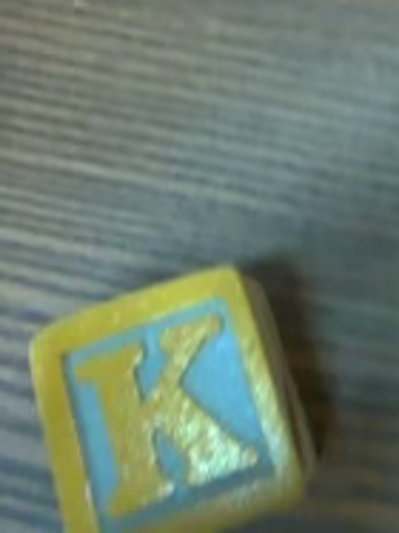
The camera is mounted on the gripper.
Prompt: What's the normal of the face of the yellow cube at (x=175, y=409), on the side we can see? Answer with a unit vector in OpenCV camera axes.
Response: [-0.16, -0.14, -0.98]

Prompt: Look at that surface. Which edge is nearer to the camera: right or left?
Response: The right edge

